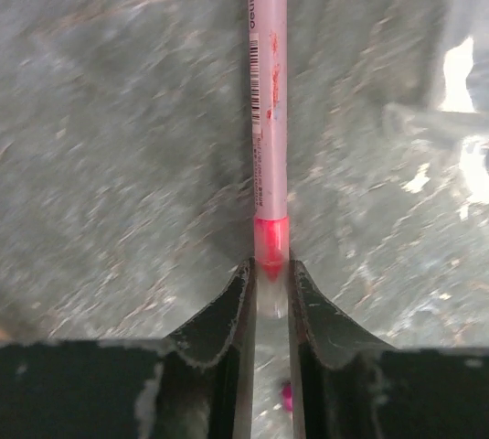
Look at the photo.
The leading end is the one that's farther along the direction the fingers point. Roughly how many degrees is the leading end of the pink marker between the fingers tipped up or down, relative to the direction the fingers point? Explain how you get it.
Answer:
Ends: upper <266, 0>; lower <274, 316>
Axis, lower to upper (right, down, forward): x=-0.05, y=-0.93, z=-0.36
Fingers: x=0.05, y=-0.77, z=0.64
Result: 61 deg up.
